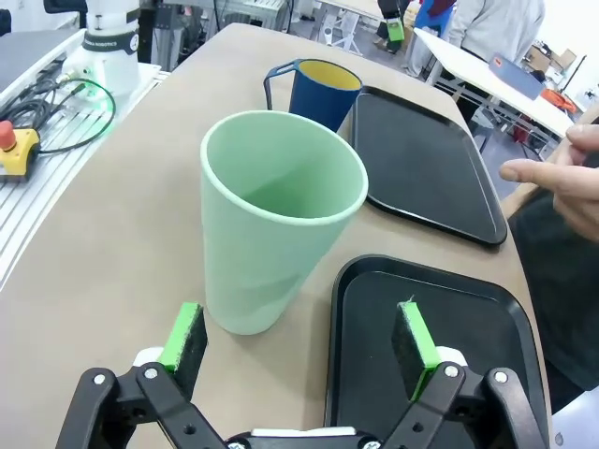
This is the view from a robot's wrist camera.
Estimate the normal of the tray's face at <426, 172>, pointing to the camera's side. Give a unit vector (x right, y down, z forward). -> (0.27, -0.63, -0.73)
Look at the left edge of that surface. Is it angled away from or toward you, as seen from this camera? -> toward
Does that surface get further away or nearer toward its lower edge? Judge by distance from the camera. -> nearer
